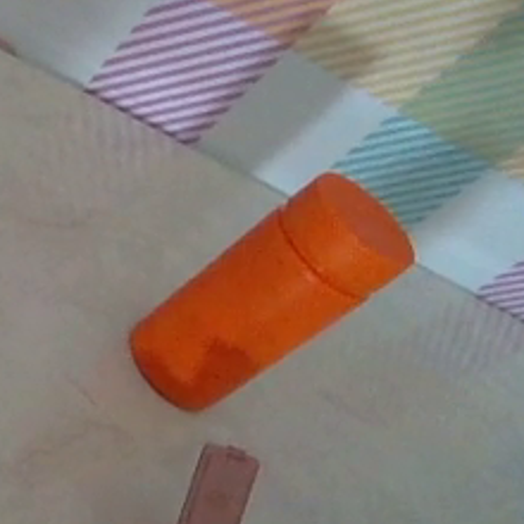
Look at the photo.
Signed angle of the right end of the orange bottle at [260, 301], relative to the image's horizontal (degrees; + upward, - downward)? 36
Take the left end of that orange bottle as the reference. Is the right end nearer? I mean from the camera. Yes
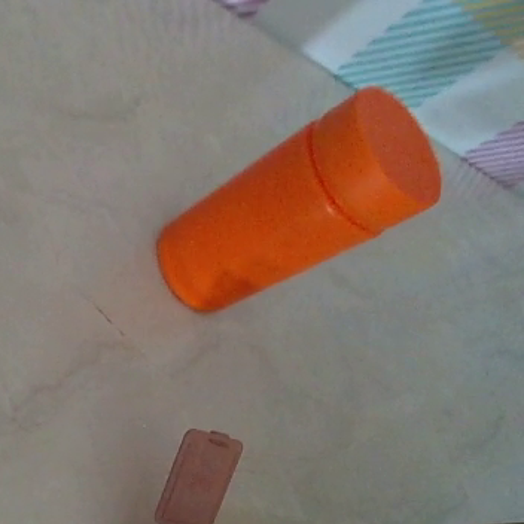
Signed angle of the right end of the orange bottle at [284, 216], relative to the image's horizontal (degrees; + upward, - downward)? 29
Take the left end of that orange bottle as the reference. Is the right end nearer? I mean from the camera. Yes
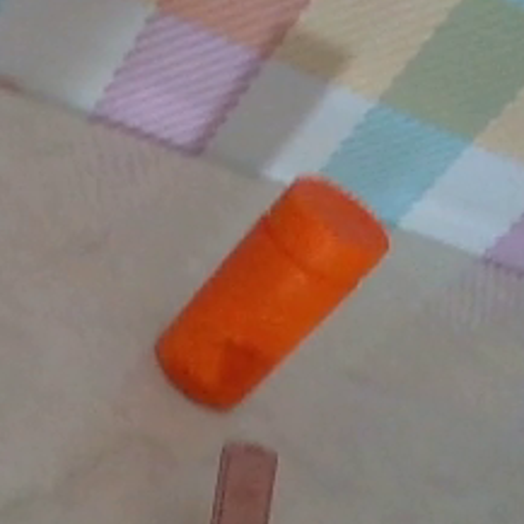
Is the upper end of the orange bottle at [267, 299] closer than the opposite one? Yes
